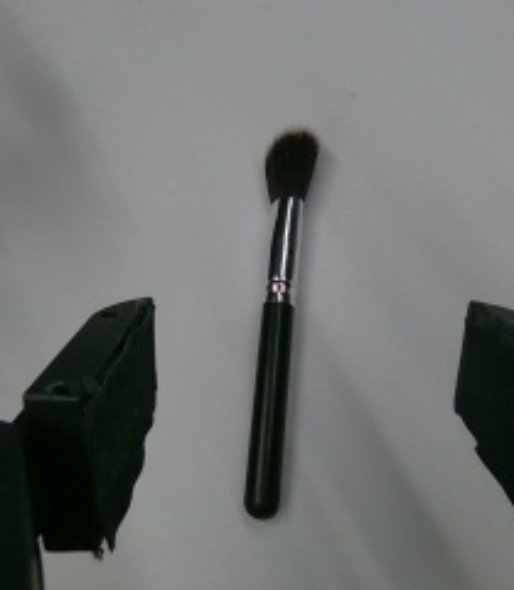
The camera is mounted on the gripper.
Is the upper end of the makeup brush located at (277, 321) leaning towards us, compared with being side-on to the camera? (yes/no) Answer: no
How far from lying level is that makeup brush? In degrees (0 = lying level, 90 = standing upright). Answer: 1°
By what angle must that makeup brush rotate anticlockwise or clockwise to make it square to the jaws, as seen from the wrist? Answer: turn it 7° anticlockwise
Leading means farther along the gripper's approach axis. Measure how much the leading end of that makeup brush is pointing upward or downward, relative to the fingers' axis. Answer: 49° up
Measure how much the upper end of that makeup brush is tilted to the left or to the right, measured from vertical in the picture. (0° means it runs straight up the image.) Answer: 5° right
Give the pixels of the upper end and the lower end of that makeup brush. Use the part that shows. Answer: (294, 130) and (260, 518)
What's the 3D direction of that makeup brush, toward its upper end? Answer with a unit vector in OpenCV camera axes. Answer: (0.10, -0.92, 0.38)
